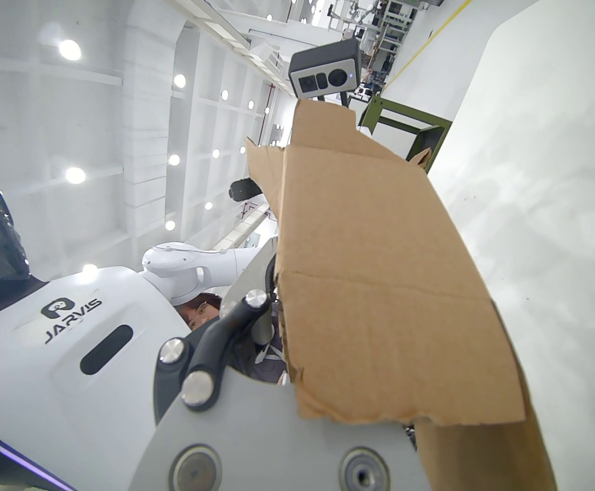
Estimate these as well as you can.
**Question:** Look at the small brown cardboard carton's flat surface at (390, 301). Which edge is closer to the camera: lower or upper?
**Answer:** Lower

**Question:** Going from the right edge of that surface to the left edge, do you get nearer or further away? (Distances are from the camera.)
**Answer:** Nearer

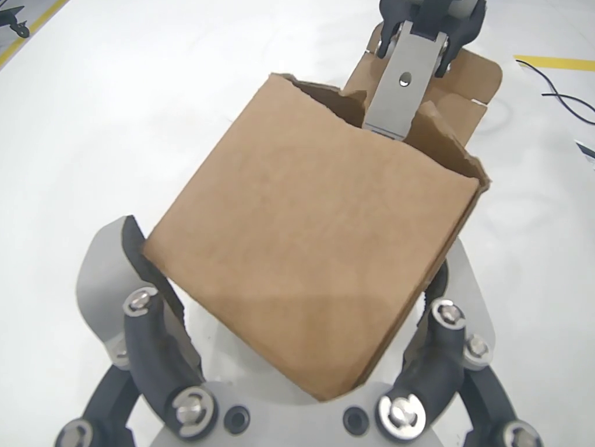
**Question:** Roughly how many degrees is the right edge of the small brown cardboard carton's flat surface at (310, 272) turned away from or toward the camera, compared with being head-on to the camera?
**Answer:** Away by 3 deg

